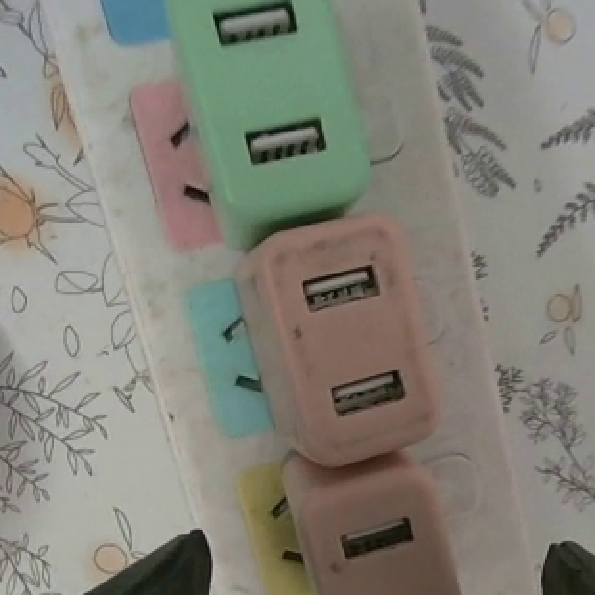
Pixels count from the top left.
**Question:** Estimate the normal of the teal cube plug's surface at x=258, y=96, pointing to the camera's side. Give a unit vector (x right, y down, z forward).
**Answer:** (0.07, -0.05, -1.00)

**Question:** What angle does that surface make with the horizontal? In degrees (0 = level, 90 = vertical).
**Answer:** 1°

